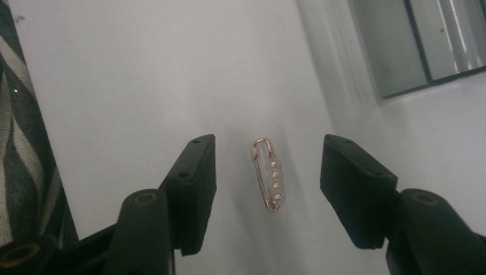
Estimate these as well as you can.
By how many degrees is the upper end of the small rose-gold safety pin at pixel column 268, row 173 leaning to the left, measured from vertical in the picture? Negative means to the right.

12

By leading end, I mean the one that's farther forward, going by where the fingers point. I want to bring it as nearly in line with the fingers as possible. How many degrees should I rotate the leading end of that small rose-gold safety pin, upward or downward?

Turn it 71 deg downward.

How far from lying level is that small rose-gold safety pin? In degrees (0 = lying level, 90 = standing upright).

0 deg.

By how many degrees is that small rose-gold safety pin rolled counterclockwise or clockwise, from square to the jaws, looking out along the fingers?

12 deg counterclockwise.

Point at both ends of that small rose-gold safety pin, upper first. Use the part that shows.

column 261, row 137 and column 276, row 211

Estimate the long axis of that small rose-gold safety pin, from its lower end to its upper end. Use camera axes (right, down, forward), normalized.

x=-0.20, y=-0.98, z=0.01

